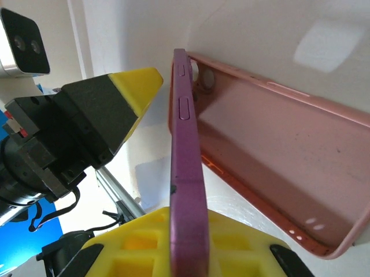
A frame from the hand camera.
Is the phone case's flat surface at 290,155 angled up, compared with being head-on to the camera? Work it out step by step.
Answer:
Normal (right, down, forward): (-0.82, 0.22, -0.53)
Result: nope
